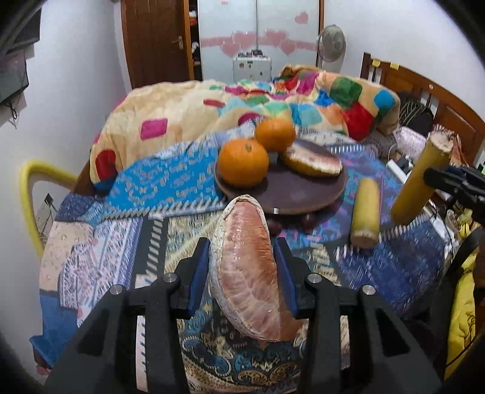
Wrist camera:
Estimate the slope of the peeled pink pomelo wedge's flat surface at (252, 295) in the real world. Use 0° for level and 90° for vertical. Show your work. Normal (right, down, forward): (0.18, -0.44, -0.88)
Up: (-0.05, -0.73, -0.69)
Result: 24 degrees
